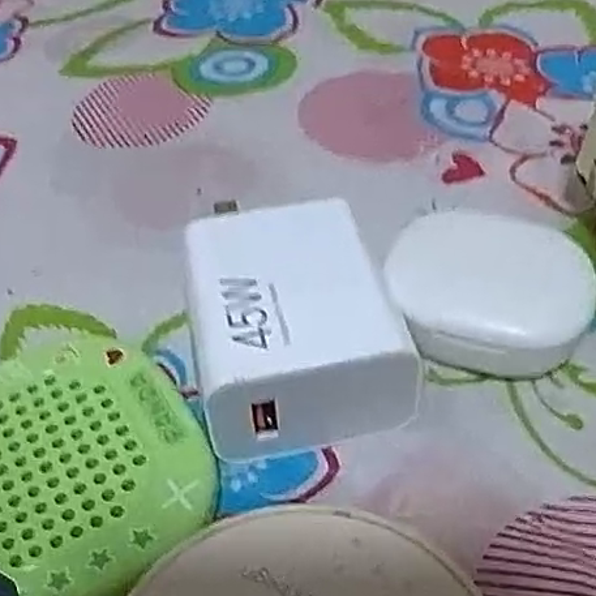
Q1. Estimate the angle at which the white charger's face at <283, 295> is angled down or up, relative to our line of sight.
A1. up by 46°

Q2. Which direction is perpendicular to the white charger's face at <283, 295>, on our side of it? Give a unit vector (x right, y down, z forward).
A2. x=-0.03, y=-0.72, z=-0.69

